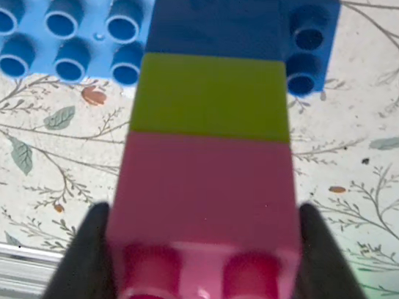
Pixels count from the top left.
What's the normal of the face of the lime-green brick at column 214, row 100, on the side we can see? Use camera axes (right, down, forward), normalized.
x=0.04, y=-0.56, z=-0.83

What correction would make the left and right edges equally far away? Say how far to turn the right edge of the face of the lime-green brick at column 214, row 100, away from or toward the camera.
turn it 5 degrees toward the camera

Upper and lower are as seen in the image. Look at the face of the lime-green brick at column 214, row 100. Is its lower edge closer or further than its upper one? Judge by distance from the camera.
closer

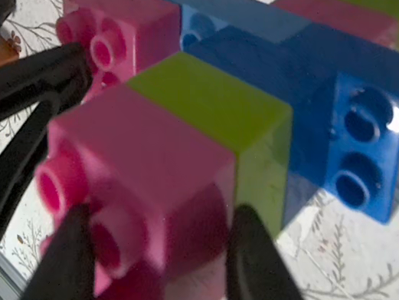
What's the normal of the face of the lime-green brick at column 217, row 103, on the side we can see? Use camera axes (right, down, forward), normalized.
x=0.08, y=-0.78, z=-0.62

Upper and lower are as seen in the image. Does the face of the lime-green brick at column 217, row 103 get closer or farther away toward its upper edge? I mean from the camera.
farther away

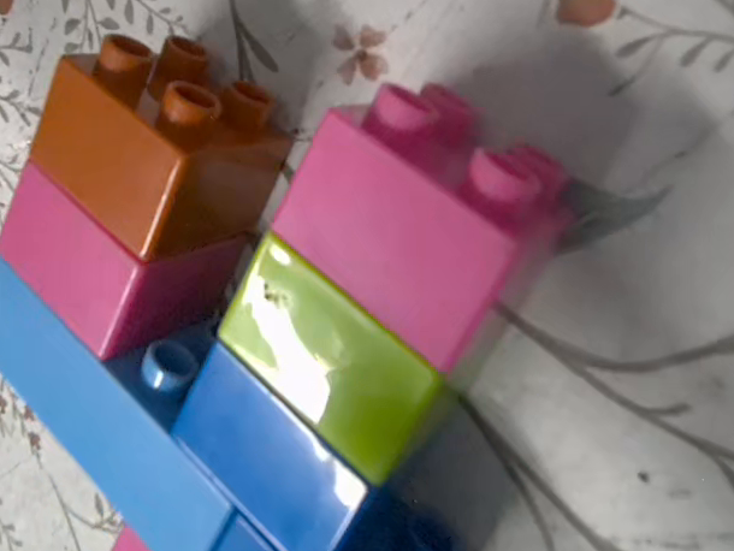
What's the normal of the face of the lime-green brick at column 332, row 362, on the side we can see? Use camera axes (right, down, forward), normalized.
x=-0.44, y=0.18, z=-0.88

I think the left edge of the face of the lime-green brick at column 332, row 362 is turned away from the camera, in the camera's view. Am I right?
yes

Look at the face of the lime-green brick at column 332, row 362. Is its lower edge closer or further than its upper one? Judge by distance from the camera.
further

